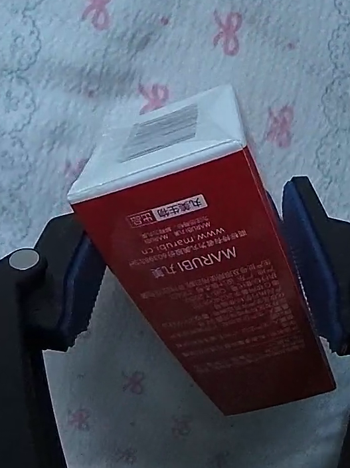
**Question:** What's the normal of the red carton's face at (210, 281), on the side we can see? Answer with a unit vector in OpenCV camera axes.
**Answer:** (-0.09, 0.54, -0.83)

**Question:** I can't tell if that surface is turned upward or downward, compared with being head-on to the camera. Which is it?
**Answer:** Down.

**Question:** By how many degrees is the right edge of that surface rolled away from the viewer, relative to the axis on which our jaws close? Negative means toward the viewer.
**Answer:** -2

